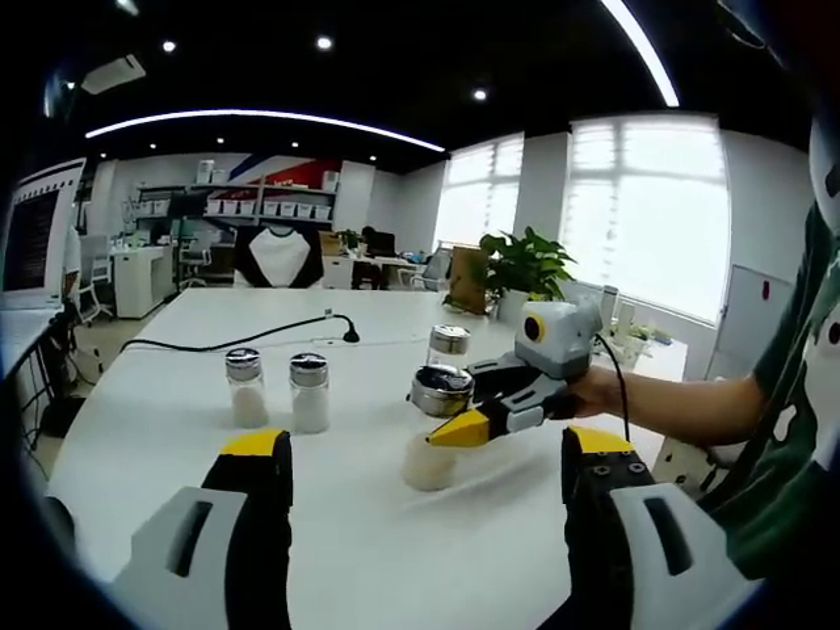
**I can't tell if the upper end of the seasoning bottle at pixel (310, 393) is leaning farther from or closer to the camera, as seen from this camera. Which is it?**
closer

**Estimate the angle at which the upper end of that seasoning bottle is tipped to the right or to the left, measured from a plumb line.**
right by 2°

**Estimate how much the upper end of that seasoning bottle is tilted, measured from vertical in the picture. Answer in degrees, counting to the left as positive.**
0

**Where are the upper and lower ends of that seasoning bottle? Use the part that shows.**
(310, 354) and (311, 432)

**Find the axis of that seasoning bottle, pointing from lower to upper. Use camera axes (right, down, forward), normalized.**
x=0.16, y=-0.97, z=-0.18

